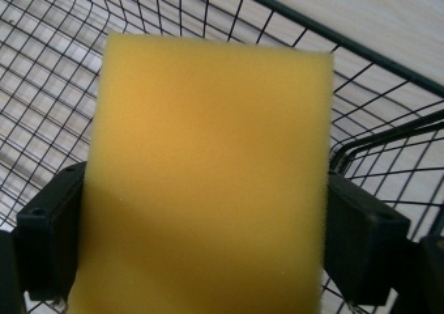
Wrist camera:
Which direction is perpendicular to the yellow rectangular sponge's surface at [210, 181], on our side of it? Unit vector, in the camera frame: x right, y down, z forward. (0.14, -0.03, -0.99)
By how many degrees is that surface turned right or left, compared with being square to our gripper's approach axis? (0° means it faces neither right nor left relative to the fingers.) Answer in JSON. {"direction": "left", "degrees": 4}
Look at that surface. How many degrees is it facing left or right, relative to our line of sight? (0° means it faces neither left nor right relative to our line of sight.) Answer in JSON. {"direction": "right", "degrees": 6}
